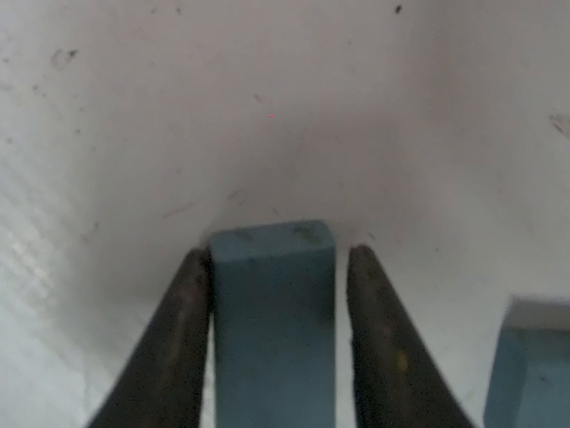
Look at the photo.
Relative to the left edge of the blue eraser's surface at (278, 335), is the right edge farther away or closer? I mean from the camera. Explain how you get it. Normal (right, down, forward): (0.19, 0.48, -0.86)
Result: farther away
